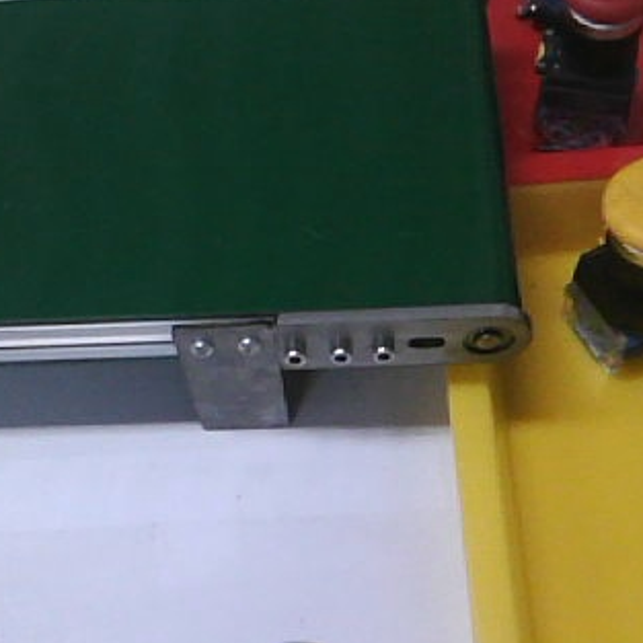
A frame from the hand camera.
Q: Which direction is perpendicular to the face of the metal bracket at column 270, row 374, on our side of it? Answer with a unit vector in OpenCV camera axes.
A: [0.00, 0.85, -0.53]
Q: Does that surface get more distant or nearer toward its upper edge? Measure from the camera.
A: nearer
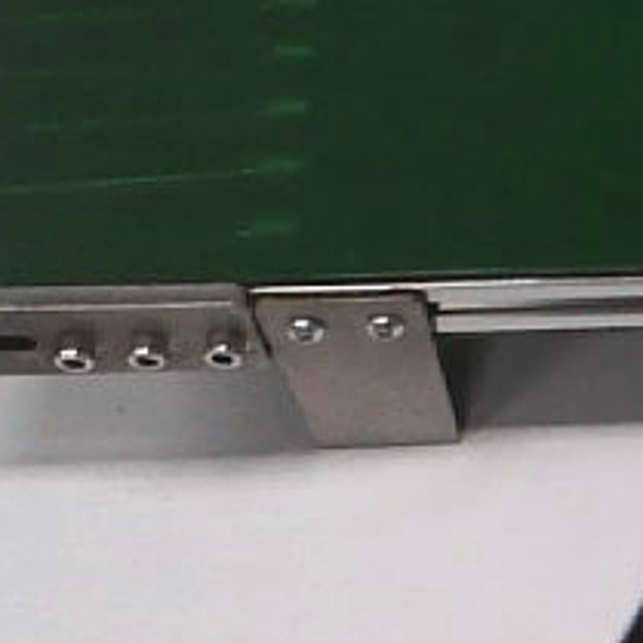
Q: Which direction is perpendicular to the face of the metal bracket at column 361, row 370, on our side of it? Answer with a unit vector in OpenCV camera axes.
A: [-0.06, 0.87, -0.49]
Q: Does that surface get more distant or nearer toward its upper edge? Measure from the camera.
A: nearer
